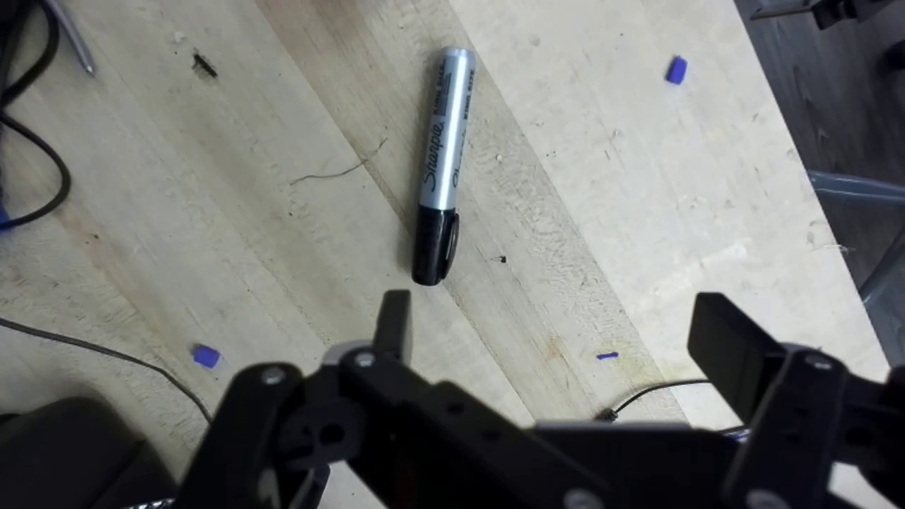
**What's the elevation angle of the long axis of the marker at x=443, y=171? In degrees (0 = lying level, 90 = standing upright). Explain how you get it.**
Ends: upper x=456, y=47; lower x=431, y=285
Axis, lower to upper (right, down, forward): (0.11, -0.95, -0.29)
Up: (-0.01, 0.29, -0.96)
Result: 0°

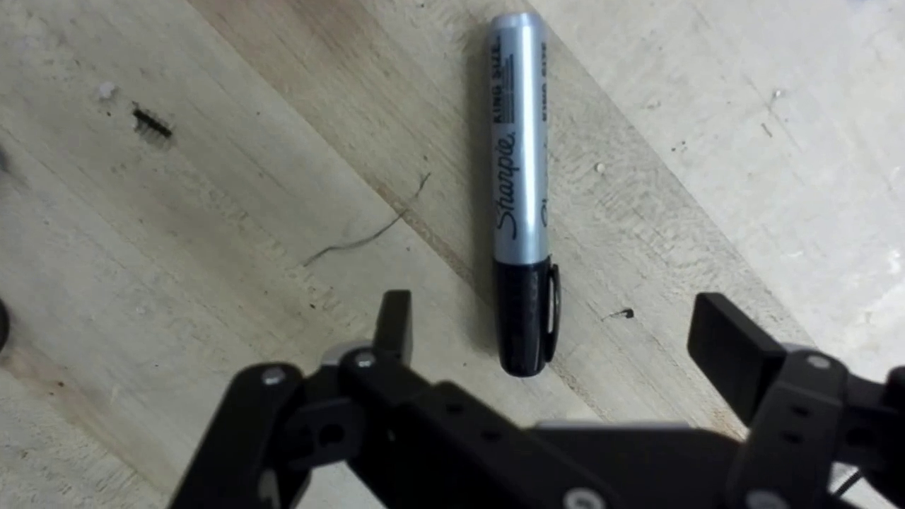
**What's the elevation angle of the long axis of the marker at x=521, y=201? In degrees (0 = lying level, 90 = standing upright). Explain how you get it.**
Ends: lower x=530, y=376; upper x=512, y=13
Axis, upper to lower (right, down, forward): (0.08, 0.96, 0.27)
Up: (-0.03, 0.27, -0.96)
Result: 0°

